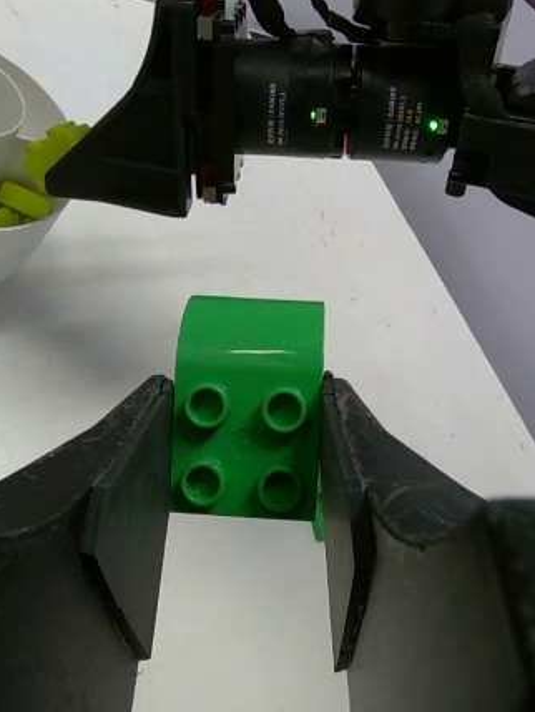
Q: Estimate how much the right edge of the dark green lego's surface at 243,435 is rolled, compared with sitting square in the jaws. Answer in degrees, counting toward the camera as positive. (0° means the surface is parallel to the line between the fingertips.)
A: 2
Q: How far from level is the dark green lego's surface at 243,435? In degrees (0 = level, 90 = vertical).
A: 53°.
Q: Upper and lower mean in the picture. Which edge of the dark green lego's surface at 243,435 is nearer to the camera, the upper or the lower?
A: Upper.
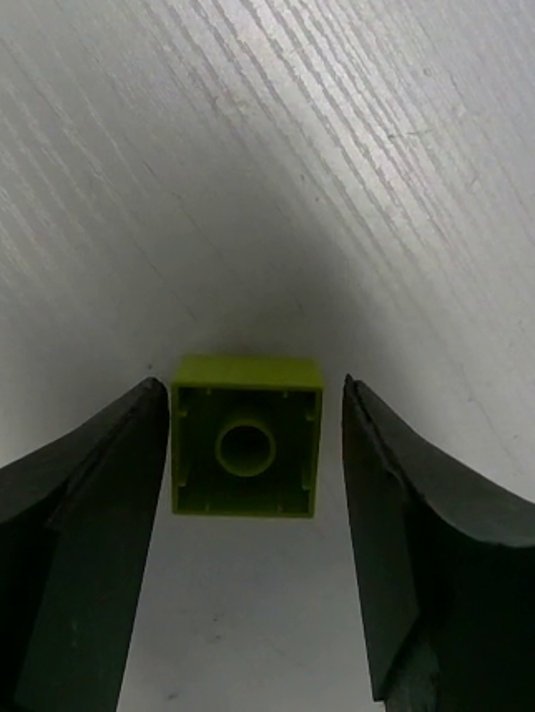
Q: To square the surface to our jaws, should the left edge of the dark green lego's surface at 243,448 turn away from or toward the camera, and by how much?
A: Turn it 3° away from the camera.
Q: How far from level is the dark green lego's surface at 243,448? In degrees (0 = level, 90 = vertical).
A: 1°.
